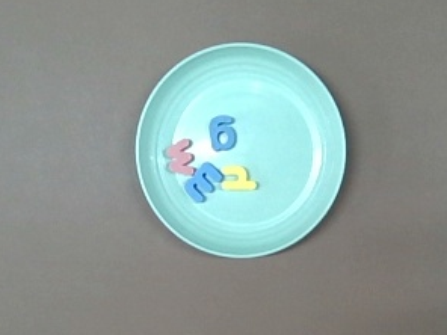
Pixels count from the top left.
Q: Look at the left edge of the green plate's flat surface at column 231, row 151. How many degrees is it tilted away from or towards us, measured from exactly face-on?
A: 6° away
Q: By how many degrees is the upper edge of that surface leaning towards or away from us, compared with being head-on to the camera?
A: 3° away
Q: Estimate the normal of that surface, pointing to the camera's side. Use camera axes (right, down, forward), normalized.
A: [-0.12, -0.02, -0.99]
